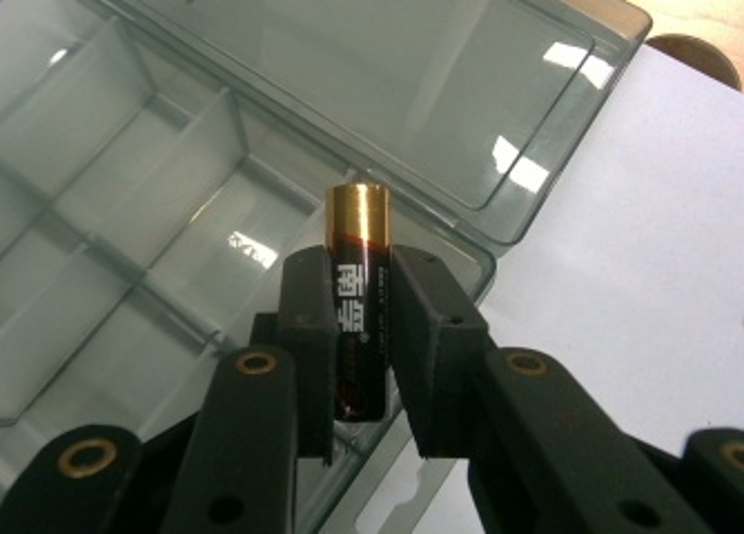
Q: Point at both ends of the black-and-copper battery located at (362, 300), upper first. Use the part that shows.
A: (361, 183) and (364, 422)
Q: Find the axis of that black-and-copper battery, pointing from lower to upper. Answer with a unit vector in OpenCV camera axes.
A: (-0.02, -0.99, 0.13)
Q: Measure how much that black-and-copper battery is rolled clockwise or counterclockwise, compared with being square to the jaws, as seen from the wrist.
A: 0 degrees
